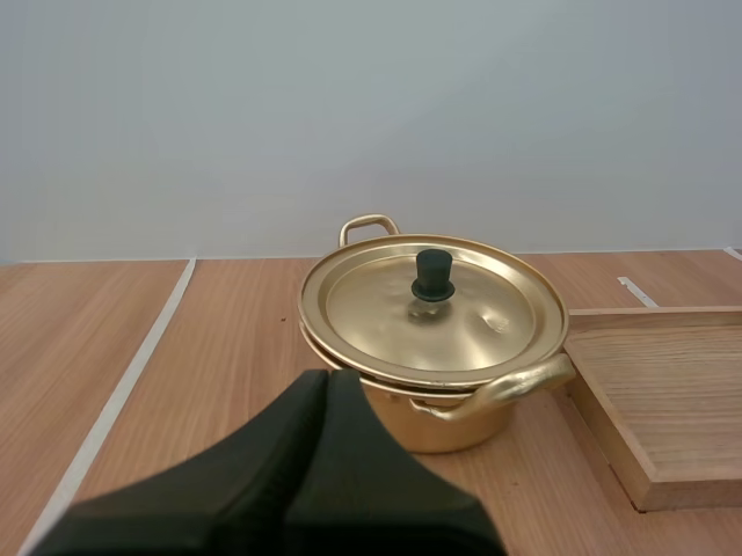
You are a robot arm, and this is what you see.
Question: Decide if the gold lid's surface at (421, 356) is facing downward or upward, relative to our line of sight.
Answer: upward

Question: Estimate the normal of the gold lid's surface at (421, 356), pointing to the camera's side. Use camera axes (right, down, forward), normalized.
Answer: x=0.01, y=-0.86, z=-0.50

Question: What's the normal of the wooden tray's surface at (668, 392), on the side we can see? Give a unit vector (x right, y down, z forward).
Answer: x=0.01, y=-0.86, z=-0.51

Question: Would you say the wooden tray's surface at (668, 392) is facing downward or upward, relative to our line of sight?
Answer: upward

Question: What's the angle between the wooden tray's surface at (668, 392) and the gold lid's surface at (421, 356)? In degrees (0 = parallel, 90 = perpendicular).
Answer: 0 degrees

